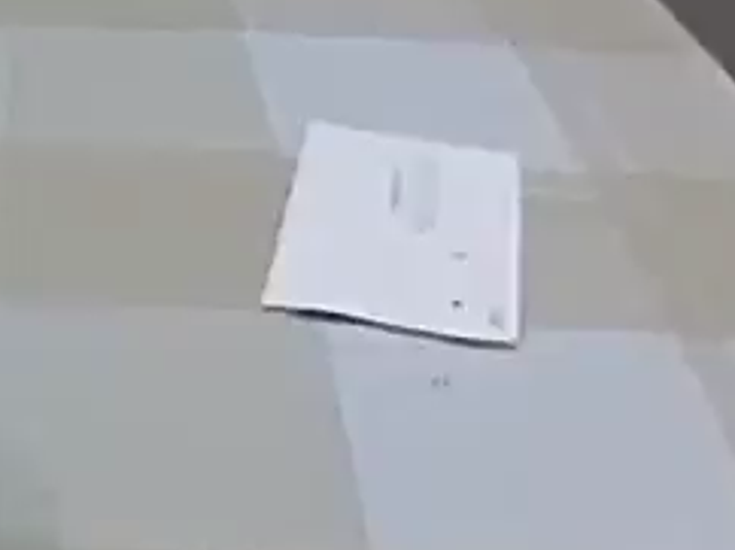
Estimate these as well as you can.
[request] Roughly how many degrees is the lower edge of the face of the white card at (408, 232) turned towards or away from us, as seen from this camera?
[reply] 66° towards us
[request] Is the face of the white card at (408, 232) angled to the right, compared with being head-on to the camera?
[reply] yes
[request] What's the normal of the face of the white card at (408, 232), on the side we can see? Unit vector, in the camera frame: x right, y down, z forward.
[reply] [0.11, -0.90, -0.43]
